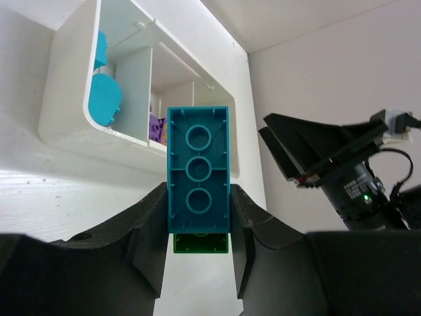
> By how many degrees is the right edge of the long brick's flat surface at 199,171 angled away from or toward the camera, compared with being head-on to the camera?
Toward by 6°
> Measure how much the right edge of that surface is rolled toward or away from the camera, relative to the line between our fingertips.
Toward by 2°
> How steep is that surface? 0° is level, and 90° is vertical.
63°
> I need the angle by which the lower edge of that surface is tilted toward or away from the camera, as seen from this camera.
Toward by 7°
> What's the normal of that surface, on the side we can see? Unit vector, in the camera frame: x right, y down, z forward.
x=-0.06, y=-0.17, z=-0.98
